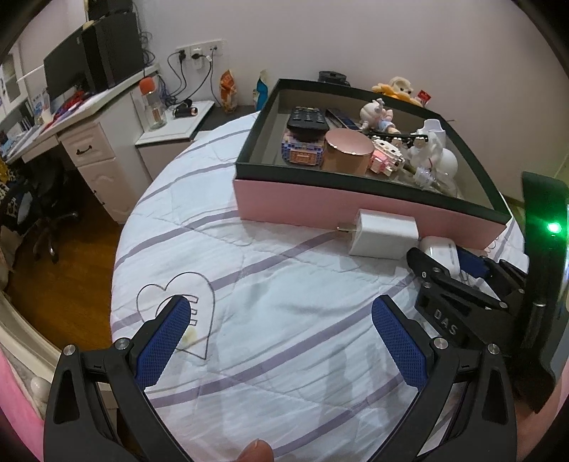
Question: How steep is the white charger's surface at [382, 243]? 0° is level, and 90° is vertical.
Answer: 87 deg.

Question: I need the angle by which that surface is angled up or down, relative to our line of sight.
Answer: 55 deg down.

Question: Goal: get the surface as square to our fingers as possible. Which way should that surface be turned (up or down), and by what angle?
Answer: Turn it 37 deg up.

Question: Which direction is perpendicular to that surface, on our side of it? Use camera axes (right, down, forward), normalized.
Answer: x=-0.13, y=0.78, z=-0.62

